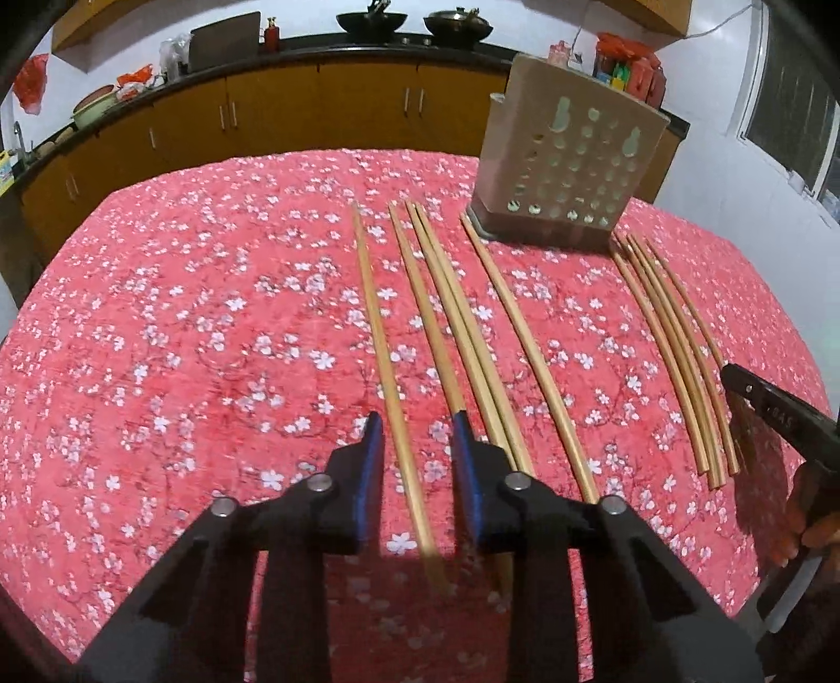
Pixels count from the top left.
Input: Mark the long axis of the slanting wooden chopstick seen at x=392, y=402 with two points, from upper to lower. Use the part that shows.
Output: x=354, y=202 and x=441, y=596
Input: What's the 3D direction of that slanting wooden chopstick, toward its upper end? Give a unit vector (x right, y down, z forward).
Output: [-0.23, -0.78, 0.58]
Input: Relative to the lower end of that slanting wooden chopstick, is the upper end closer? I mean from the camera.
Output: No
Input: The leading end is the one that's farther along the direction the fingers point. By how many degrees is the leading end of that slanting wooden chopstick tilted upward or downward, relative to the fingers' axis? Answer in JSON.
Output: {"direction": "up", "degrees": 38}
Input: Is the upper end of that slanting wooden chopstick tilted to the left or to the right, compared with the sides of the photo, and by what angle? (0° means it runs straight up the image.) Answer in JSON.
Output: {"direction": "left", "degrees": 12}
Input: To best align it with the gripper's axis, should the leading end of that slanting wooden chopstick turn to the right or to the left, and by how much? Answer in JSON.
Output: {"turn": "right", "degrees": 16}
